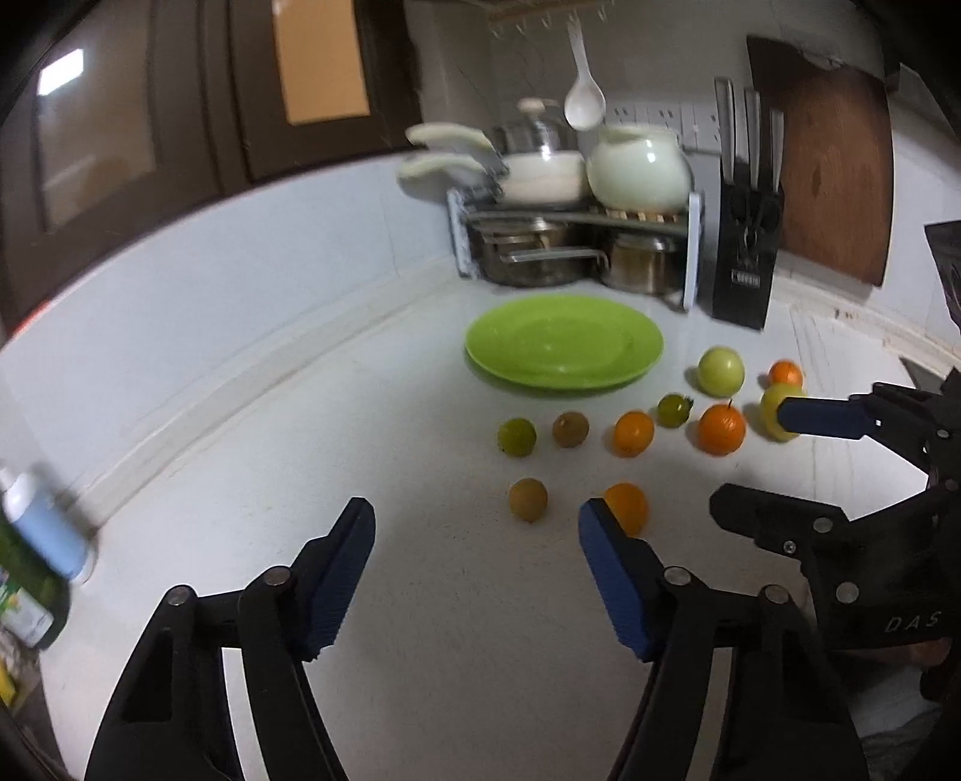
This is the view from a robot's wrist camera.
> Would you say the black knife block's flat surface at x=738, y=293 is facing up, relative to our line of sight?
no
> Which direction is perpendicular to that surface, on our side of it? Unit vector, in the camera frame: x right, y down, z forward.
(-0.60, 0.39, -0.70)
